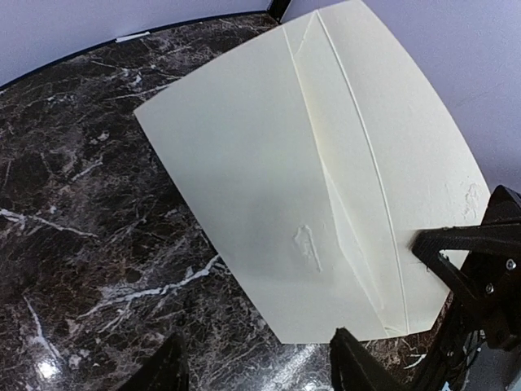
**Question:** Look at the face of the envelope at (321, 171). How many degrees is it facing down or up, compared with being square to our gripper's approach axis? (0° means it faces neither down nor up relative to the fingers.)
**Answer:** Down by 7 deg

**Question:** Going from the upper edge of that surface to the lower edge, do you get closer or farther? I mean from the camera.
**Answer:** Farther

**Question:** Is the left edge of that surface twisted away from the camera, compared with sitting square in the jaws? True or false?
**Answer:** True

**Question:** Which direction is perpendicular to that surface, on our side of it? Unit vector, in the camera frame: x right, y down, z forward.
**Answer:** x=-0.25, y=0.50, z=-0.83

